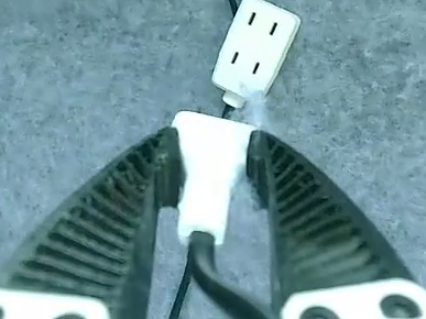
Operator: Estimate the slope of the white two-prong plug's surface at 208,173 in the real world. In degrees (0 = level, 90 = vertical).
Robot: 52 degrees
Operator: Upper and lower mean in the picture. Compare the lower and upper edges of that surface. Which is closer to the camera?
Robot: lower
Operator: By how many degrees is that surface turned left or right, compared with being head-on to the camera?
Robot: 4 degrees right
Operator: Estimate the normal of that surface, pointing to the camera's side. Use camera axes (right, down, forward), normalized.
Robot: [0.06, -0.59, -0.80]
